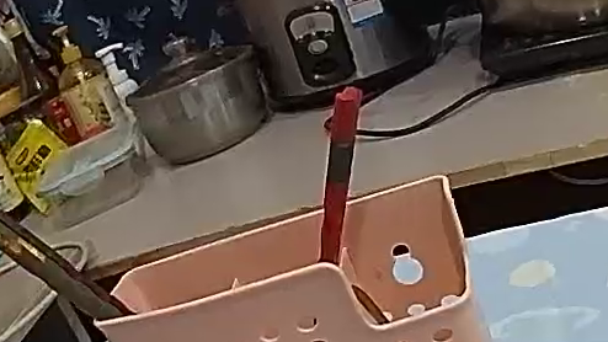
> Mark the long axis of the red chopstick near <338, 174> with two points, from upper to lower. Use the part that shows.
<348, 86> and <328, 263>
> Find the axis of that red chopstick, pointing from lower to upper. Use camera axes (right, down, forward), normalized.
[0.07, -0.89, -0.45]
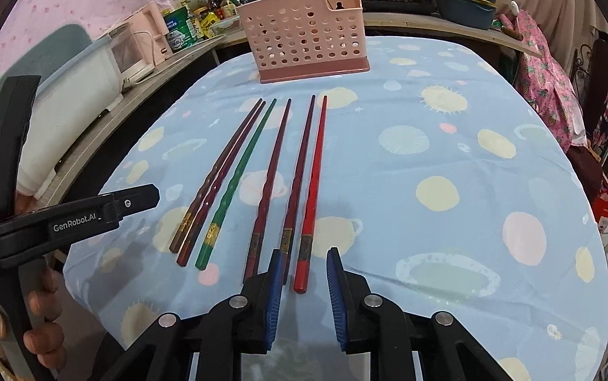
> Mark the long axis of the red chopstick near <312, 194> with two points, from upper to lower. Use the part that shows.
<325, 96> and <299, 293>
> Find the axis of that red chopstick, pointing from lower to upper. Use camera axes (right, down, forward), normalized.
[0.13, -0.76, 0.63]
